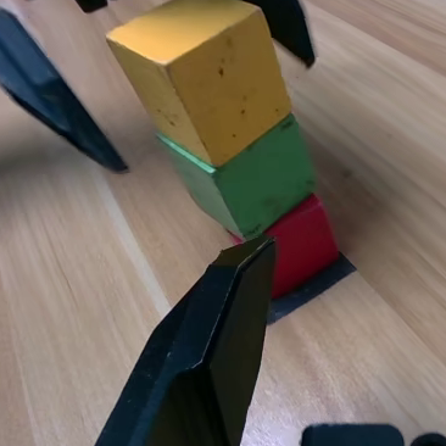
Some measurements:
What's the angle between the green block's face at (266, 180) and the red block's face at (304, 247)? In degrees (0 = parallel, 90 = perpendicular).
11 degrees

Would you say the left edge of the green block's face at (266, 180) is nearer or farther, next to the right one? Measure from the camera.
nearer

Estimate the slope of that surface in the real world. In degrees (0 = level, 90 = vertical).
88 degrees

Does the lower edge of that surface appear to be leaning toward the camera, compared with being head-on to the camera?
no

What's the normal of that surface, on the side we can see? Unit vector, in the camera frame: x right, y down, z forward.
x=0.50, y=0.43, z=-0.75

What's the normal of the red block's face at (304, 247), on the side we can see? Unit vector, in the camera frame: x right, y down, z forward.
x=0.34, y=0.49, z=-0.80

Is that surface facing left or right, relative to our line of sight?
right

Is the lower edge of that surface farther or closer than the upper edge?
farther

